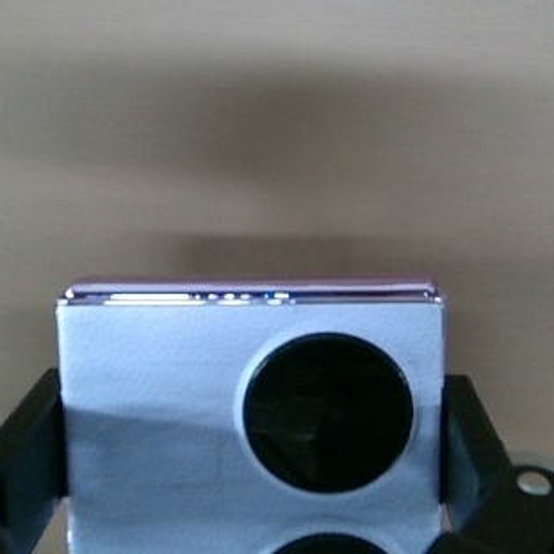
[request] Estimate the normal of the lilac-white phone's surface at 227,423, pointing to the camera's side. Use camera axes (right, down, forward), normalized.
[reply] [-0.09, 0.28, -0.96]
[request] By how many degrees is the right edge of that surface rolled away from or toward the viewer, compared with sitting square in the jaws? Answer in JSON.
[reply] {"direction": "toward", "degrees": 3}
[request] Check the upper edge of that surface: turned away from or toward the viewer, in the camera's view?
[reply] Toward
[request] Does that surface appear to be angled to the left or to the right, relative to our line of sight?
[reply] Left
